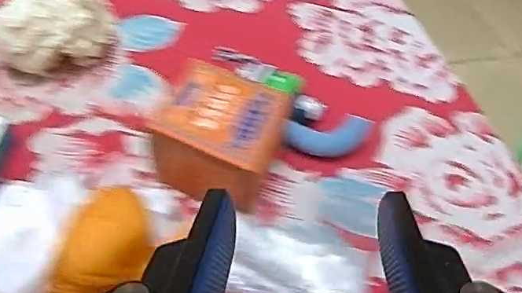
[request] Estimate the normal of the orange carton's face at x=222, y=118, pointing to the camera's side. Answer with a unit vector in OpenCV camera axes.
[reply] (0.14, -0.53, -0.84)
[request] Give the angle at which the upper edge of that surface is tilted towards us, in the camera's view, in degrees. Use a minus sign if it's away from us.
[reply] -35
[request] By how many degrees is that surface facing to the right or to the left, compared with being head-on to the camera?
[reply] 5° right.
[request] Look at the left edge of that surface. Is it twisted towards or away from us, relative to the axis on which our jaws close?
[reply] Towards.
